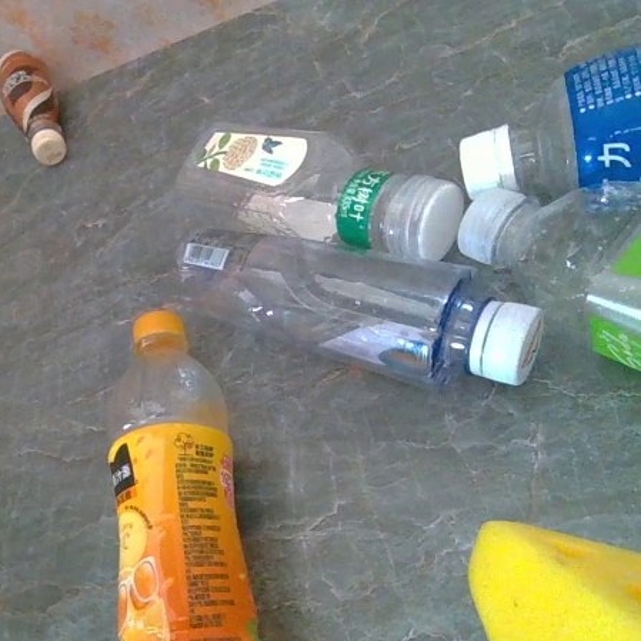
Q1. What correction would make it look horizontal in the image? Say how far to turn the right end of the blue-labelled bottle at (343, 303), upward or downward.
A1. turn it 15 degrees up

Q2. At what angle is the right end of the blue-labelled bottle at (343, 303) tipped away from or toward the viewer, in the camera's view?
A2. 26 degrees toward

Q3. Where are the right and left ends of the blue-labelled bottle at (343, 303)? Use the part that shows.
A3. (536, 354) and (176, 259)

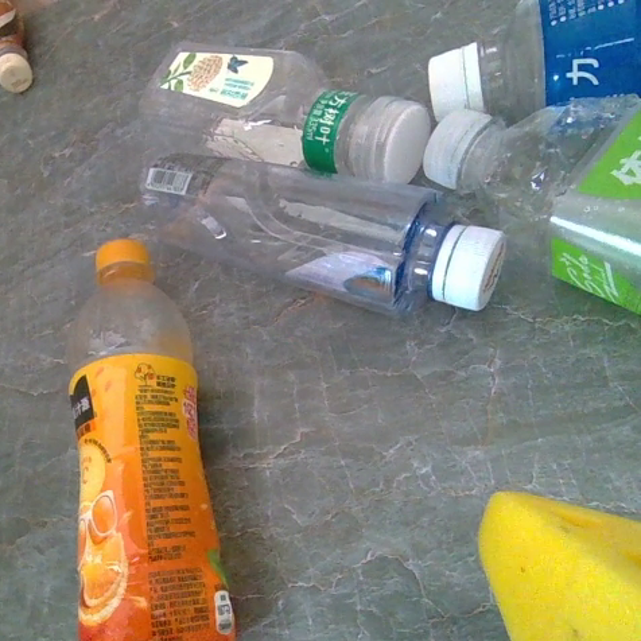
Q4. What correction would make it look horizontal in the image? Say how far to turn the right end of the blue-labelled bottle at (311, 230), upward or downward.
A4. turn it 14 degrees up

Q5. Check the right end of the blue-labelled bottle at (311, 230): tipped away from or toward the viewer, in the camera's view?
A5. toward

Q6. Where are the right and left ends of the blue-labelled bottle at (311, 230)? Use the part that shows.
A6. (497, 279) and (140, 187)

